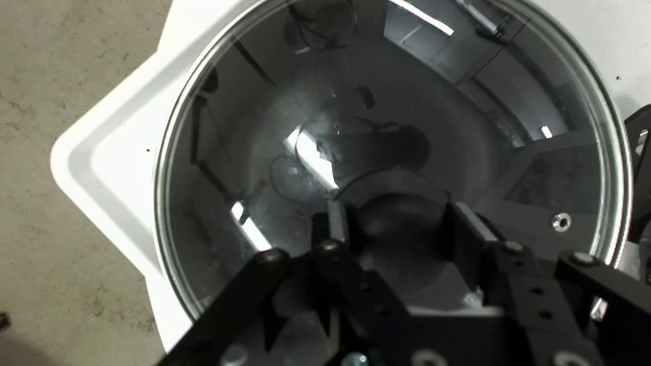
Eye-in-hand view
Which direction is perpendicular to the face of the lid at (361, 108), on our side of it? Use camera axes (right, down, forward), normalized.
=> x=-0.01, y=0.10, z=-0.99
